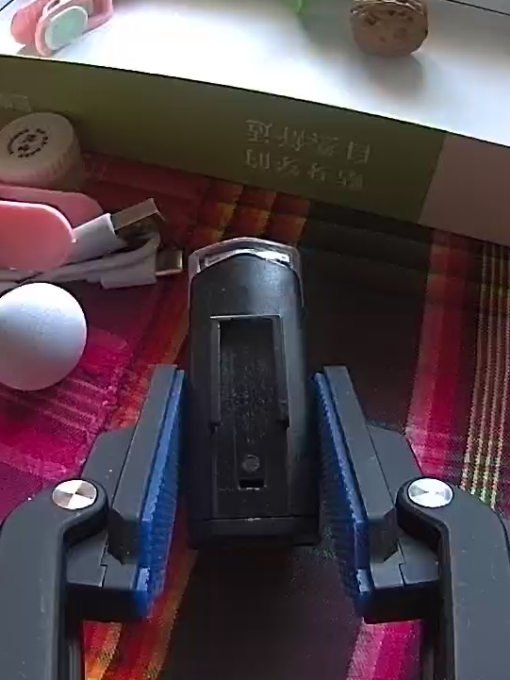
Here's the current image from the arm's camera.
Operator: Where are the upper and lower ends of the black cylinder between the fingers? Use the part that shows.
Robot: [245, 239] and [250, 547]
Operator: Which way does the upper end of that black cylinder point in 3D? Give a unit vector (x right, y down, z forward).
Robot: [-0.02, -0.92, 0.40]
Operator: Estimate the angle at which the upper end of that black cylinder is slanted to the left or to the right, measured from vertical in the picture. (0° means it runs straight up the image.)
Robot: Left by 1 degree
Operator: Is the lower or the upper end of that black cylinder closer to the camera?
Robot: Lower
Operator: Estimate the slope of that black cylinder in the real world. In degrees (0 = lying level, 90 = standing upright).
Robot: 5 degrees
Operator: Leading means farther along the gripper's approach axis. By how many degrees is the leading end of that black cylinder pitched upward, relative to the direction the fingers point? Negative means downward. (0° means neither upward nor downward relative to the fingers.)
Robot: 41
